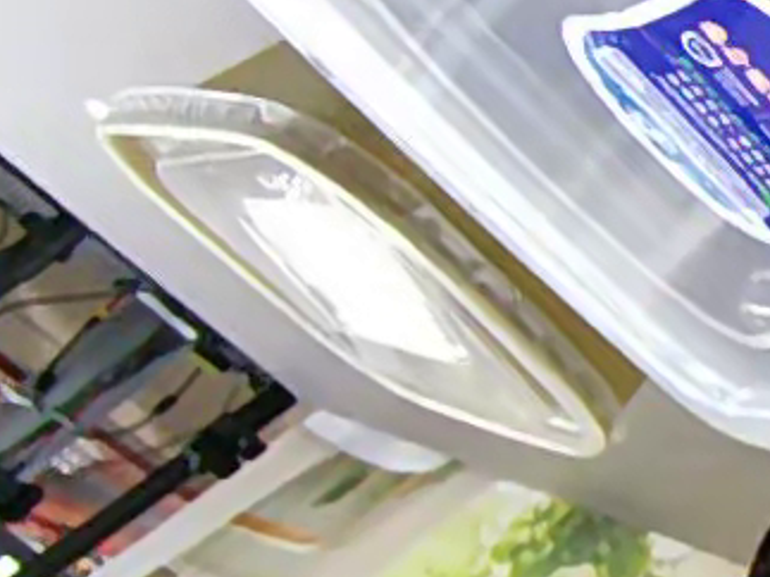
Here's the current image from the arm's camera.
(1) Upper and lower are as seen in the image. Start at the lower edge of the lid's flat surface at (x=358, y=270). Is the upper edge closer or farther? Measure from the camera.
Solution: closer
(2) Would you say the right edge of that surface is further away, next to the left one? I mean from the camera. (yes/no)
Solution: no
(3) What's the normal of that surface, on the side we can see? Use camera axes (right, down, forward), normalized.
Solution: (-0.70, 0.67, -0.23)
